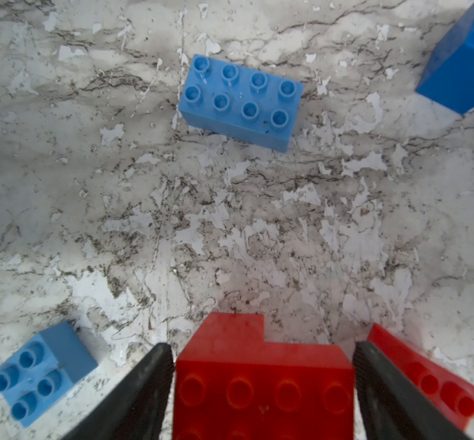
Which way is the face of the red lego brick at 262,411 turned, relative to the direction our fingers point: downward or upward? upward
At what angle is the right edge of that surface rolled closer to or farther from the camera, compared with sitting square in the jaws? 0 deg
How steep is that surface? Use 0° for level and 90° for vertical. 2 deg
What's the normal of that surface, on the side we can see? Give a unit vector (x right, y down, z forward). (-0.08, -0.06, -1.00)
